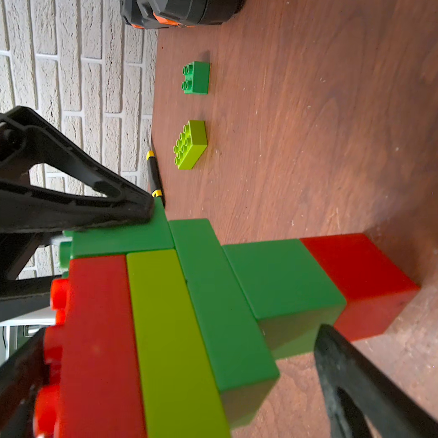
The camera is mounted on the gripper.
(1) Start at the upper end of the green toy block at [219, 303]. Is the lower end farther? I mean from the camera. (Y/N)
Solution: N
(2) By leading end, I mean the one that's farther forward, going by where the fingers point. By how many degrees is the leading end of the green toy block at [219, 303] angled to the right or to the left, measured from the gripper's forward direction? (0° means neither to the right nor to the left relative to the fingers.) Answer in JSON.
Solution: {"direction": "left", "degrees": 15}
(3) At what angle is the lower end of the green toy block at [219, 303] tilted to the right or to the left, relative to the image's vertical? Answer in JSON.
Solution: {"direction": "right", "degrees": 21}
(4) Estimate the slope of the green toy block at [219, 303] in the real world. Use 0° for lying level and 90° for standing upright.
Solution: 1 deg
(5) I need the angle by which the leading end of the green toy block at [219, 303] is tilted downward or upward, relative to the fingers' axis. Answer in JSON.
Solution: {"direction": "up", "degrees": 6}
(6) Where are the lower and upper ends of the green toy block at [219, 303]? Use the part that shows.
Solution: [262, 417] and [185, 215]
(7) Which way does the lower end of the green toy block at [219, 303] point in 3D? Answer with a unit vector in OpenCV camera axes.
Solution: x=0.34, y=0.61, z=-0.72
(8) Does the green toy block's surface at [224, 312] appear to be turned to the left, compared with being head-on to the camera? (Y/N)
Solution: N
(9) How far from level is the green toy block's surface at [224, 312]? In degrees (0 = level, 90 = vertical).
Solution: 89 deg
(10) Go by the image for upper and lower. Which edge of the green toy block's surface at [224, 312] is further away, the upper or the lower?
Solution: upper
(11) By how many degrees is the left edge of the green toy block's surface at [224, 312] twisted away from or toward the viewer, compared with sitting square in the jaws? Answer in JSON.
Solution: {"direction": "toward", "degrees": 8}
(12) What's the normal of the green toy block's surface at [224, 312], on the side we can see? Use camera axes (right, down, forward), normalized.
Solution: x=0.20, y=-0.80, z=-0.57
